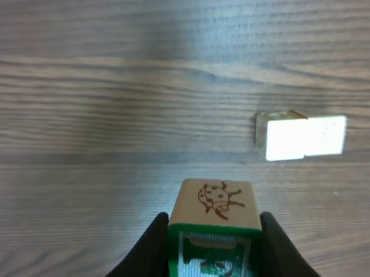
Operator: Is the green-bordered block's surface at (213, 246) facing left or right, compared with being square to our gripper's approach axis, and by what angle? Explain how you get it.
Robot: Normal (right, down, forward): x=-0.08, y=0.23, z=-0.97
Fingers: x=0.09, y=-0.44, z=0.89
Result: 1° right
